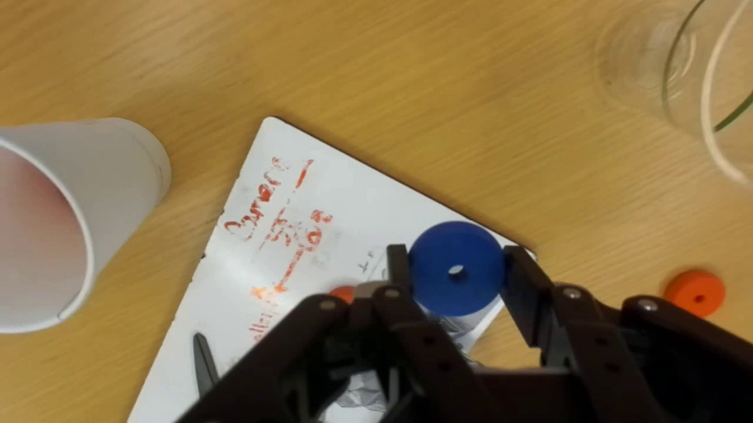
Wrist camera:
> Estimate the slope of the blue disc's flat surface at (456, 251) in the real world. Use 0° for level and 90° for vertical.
13 degrees
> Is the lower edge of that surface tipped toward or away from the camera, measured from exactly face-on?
away
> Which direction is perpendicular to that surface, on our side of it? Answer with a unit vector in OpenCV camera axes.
(-0.10, 0.18, -0.98)
